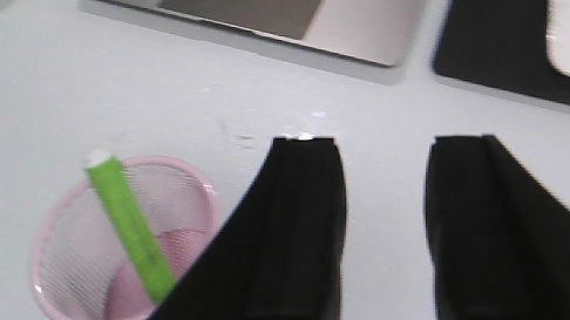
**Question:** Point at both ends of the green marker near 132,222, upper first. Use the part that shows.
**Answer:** 99,149 and 166,298

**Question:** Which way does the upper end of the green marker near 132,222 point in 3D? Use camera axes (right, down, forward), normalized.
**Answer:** (-0.29, -0.82, -0.50)

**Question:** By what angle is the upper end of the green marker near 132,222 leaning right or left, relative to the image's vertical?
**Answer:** left by 24 degrees

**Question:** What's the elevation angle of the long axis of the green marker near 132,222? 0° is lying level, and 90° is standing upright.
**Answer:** 56 degrees

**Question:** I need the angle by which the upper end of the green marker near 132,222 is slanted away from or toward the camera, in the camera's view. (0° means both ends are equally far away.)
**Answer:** toward the camera by 30 degrees

